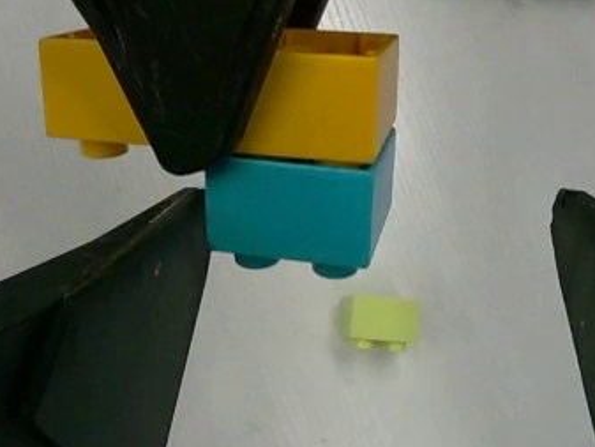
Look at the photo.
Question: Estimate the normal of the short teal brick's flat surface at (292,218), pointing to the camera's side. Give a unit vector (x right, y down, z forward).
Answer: x=-0.23, y=0.40, z=-0.89

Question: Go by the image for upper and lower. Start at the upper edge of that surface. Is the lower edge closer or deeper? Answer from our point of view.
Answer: deeper

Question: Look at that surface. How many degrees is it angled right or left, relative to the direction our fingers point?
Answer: 8 degrees left

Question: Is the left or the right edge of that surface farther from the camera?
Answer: the left edge

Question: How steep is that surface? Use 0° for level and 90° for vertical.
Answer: 36 degrees

